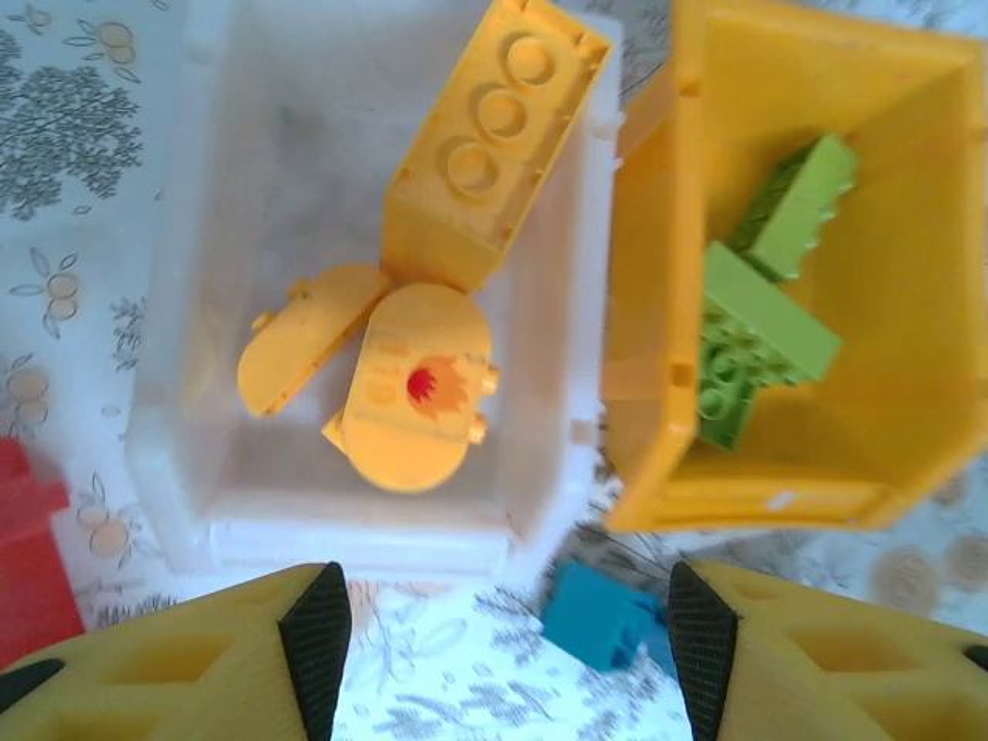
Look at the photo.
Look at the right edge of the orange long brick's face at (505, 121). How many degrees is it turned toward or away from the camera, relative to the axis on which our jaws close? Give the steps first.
Normal (right, down, forward): [0.24, -0.01, -0.97]
Line between the fingertips: [1.00, -0.02, -0.02]
Result: 15 degrees away from the camera.

